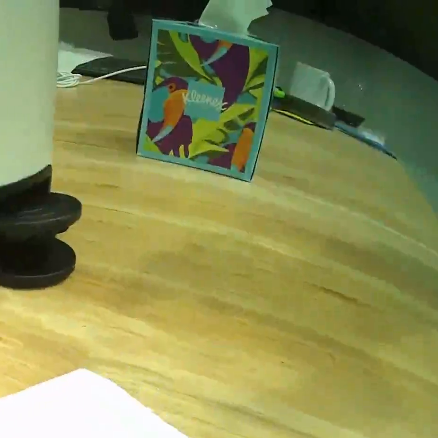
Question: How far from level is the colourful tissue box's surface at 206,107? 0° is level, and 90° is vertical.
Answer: 90°

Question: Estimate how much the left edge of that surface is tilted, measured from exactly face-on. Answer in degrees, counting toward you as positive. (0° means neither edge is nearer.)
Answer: -8

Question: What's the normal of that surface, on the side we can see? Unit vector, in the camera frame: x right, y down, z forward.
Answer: (-0.13, 0.31, -0.94)

